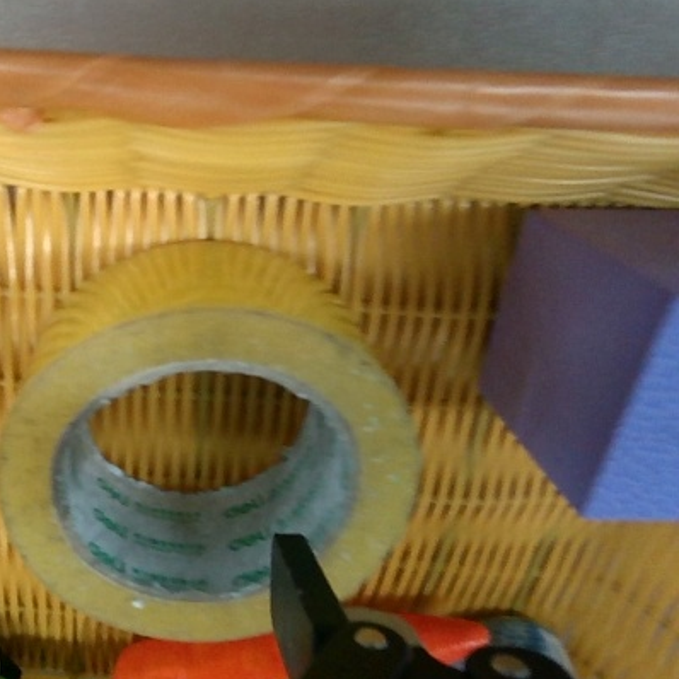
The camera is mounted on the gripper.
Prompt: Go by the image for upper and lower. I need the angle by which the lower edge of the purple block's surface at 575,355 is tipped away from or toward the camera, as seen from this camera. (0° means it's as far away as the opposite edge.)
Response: 1 deg toward the camera

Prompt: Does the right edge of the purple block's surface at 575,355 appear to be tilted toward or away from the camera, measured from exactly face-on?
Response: Toward the camera

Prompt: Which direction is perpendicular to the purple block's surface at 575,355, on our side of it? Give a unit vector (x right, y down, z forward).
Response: [-0.95, -0.02, -0.30]

